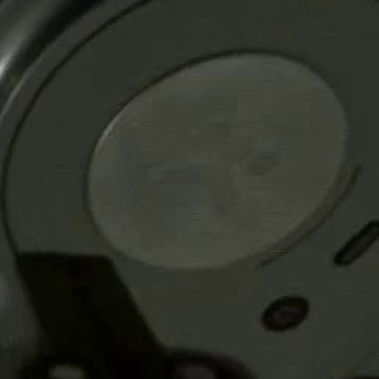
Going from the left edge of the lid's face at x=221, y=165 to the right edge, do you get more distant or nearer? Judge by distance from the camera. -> more distant
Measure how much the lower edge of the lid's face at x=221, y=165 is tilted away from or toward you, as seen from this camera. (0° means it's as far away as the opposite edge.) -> away by 34 deg
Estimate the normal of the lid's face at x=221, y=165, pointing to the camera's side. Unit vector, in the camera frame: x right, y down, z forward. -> (0.35, 0.54, -0.77)
